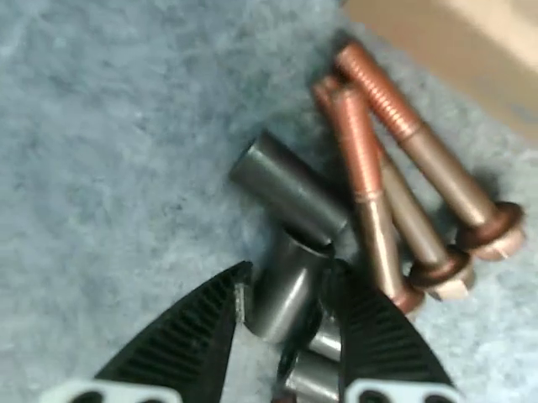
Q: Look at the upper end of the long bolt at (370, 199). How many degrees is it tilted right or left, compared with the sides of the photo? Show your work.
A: Ends: upper (344, 87); lower (398, 315)
Result: left by 13 deg
